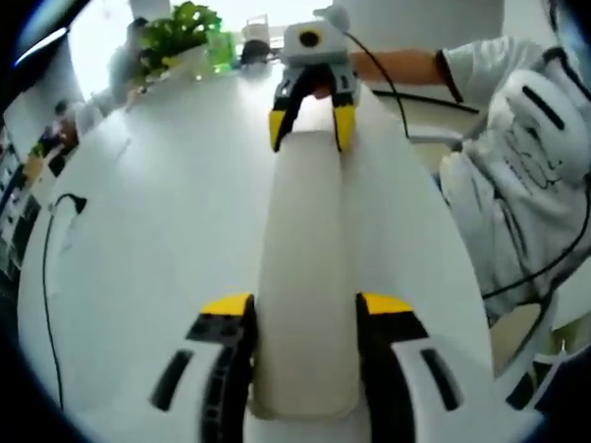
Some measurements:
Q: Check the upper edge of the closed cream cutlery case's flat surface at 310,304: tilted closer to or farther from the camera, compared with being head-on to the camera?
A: farther
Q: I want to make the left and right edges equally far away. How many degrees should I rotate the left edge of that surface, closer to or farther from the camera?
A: turn it 1 deg closer to the camera
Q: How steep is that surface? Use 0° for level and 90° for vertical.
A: 7 deg
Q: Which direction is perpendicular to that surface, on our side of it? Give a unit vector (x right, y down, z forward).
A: (-0.06, -0.64, -0.76)
